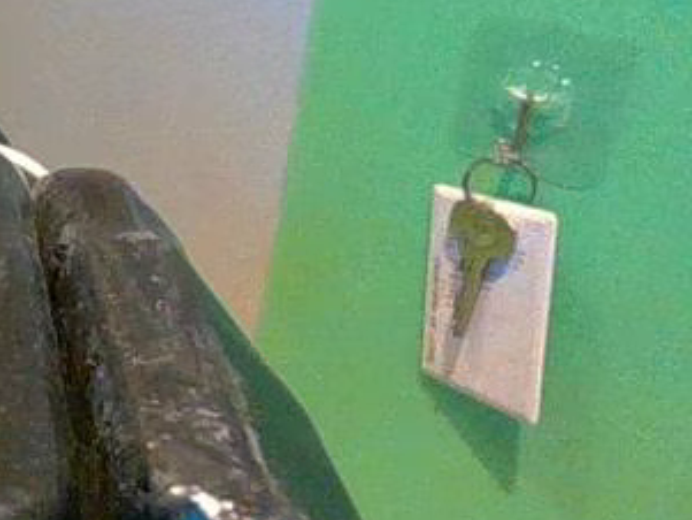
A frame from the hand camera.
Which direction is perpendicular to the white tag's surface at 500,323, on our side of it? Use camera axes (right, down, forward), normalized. (-0.67, 0.21, -0.71)
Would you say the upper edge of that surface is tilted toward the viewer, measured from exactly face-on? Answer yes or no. yes
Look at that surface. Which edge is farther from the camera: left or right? left
